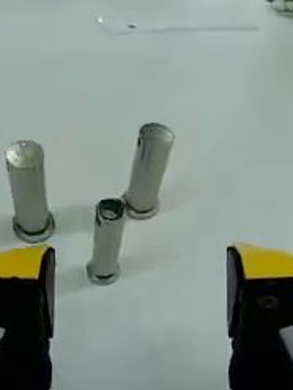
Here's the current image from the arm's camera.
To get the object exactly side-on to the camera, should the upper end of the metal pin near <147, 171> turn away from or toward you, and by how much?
Turn it 45° away from me
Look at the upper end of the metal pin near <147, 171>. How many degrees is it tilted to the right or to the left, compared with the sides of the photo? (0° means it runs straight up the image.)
13° right
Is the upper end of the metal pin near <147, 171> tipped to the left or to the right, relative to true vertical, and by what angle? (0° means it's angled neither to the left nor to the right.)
1° left
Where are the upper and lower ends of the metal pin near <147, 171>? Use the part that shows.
<158, 123> and <136, 218>
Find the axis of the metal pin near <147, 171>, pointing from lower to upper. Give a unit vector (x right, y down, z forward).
(0.16, -0.65, -0.74)
